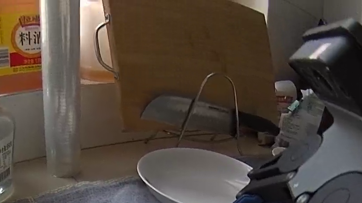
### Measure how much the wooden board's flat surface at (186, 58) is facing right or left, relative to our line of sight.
right by 41°

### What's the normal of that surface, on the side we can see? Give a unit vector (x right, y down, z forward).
[0.64, -0.06, -0.77]

